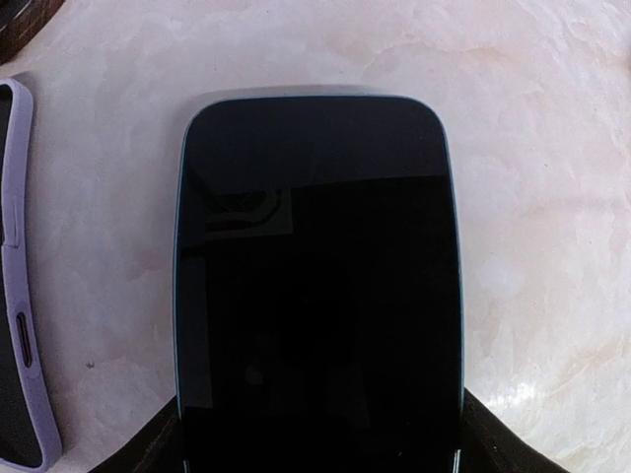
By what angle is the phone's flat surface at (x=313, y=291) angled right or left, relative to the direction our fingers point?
2° right.
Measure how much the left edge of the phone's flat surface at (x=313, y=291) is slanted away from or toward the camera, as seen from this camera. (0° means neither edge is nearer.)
1° toward the camera.
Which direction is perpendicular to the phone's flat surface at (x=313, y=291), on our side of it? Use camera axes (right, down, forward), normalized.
x=0.02, y=-0.14, z=-0.99
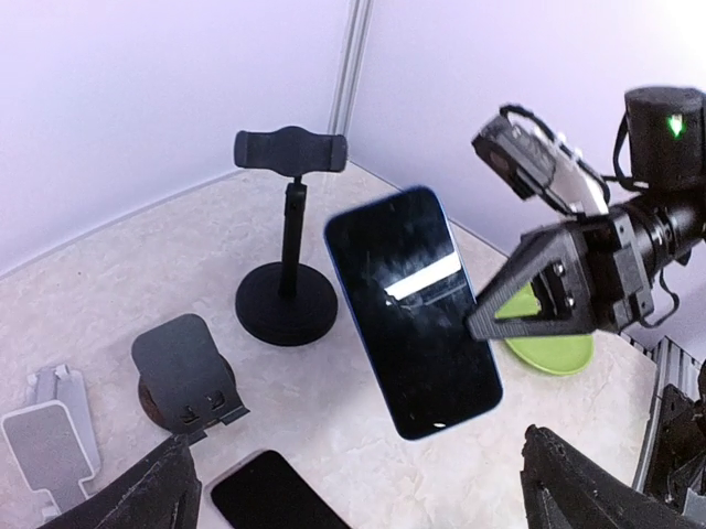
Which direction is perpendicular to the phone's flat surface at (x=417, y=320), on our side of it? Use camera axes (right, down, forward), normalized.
x=0.01, y=0.01, z=-1.00
